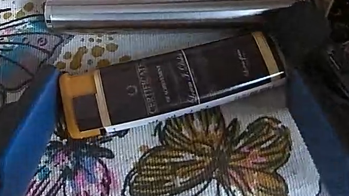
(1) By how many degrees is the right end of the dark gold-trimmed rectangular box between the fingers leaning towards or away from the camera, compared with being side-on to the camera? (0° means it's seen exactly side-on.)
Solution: away by 6 degrees
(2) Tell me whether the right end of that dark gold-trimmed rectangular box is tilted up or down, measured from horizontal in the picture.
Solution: up
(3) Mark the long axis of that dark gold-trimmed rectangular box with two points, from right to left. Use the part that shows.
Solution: (279, 52) and (61, 110)
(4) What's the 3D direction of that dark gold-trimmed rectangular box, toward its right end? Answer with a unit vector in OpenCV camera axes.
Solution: x=0.96, y=-0.27, z=0.10
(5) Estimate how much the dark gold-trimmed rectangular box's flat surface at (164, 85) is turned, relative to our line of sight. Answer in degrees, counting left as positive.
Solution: -1
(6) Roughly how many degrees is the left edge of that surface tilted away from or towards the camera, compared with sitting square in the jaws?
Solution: towards by 2 degrees
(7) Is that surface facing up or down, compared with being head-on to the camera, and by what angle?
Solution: up by 16 degrees
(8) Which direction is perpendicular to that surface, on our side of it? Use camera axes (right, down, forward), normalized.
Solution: x=0.03, y=-0.24, z=-0.97
